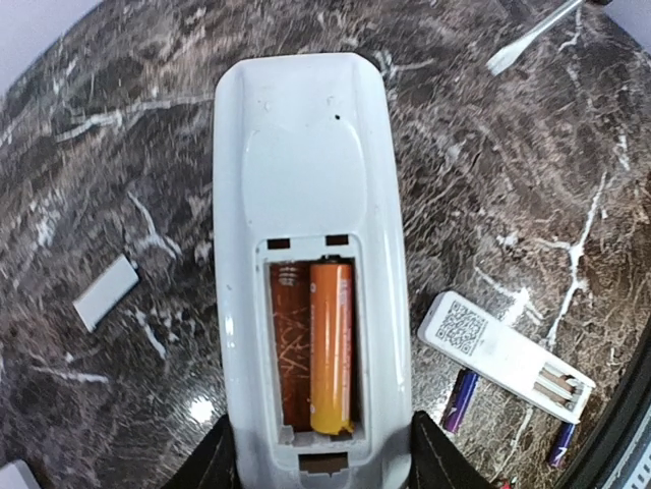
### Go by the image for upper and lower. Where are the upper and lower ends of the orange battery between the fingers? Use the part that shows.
x=333, y=263 and x=327, y=434

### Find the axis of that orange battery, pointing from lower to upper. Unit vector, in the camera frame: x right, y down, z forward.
x=0.03, y=-1.00, z=0.09

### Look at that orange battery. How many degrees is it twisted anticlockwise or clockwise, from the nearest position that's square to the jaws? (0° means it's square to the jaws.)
3 degrees clockwise

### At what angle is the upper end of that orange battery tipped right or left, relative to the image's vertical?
2 degrees right

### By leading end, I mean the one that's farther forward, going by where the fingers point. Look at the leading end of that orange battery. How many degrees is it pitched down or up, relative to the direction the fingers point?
61 degrees up

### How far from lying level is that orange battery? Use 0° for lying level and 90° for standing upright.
8 degrees

